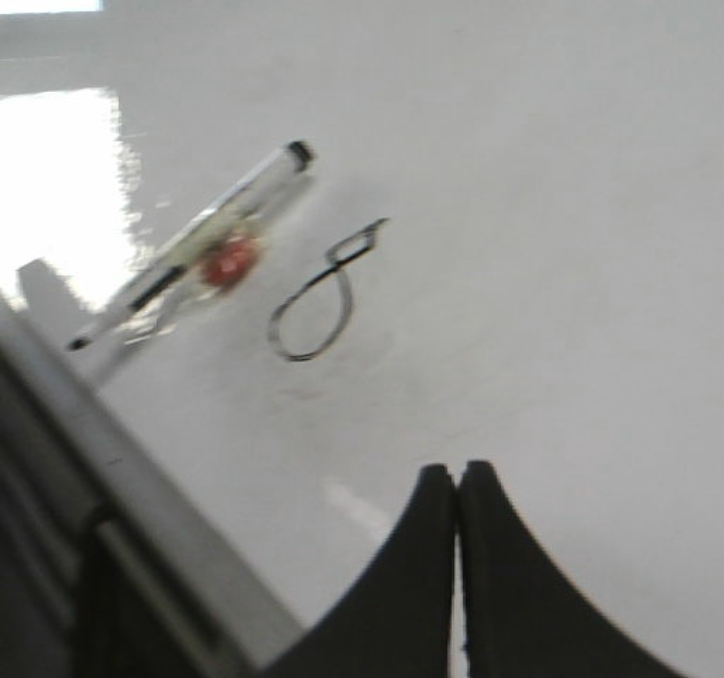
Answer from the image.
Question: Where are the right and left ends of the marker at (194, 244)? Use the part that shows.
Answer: (306, 145) and (71, 351)

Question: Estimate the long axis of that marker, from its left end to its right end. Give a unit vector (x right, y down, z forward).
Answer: x=0.73, y=-0.68, z=-0.02

